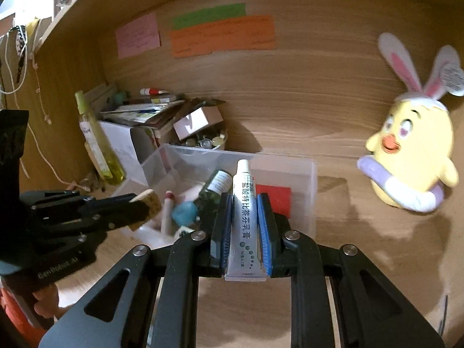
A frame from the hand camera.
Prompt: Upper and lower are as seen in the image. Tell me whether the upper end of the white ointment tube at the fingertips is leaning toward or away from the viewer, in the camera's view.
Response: Away.

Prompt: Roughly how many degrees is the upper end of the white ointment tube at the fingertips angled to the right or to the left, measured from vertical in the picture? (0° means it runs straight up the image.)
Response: 0 degrees.

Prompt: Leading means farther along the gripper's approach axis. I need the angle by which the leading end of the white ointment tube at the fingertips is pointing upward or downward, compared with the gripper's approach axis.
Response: Up by 28 degrees.

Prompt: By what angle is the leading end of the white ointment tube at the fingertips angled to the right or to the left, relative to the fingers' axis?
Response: 0 degrees.

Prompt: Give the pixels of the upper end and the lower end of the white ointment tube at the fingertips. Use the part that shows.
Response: x=244, y=159 and x=245, y=281

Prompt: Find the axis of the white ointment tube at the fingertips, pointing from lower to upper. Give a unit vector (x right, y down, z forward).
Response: x=0.04, y=-0.76, z=0.65

